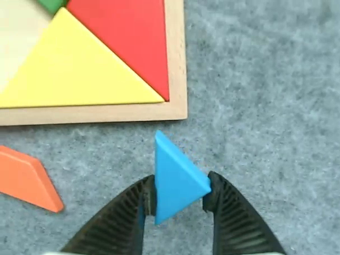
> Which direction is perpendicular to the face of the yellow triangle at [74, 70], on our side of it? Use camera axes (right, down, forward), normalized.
x=-0.13, y=0.19, z=-0.97
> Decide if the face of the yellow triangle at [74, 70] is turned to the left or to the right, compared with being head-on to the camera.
left
